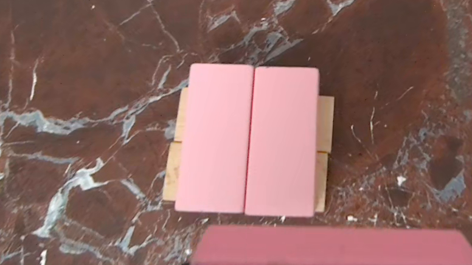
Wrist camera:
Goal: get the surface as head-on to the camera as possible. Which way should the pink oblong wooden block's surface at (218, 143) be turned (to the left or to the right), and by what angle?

Turn it to the right by 15°

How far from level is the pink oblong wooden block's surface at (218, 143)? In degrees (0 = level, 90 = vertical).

1°

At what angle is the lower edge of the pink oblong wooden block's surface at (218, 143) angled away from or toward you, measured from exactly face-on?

Toward me by 3°

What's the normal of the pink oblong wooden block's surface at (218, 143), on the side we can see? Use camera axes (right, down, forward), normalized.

x=-0.21, y=-0.07, z=-0.97

